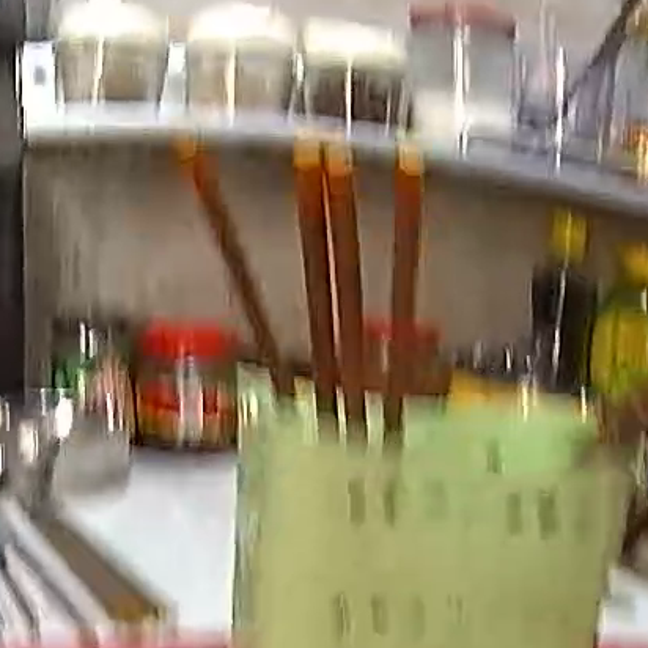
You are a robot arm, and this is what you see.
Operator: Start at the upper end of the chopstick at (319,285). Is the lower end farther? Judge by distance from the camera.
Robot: Yes
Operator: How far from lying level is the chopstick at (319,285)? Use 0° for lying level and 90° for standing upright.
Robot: 57°
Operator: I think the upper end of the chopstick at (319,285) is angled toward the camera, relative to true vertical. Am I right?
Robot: Yes
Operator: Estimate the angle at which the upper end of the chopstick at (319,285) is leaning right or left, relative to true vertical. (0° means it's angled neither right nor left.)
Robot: 7° left
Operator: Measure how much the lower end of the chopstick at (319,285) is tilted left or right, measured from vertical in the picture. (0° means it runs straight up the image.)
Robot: 5° right
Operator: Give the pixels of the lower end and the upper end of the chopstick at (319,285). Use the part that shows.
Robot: (329,433) and (304,139)
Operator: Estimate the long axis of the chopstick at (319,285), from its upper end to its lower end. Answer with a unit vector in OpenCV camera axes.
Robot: x=0.03, y=0.78, z=0.62
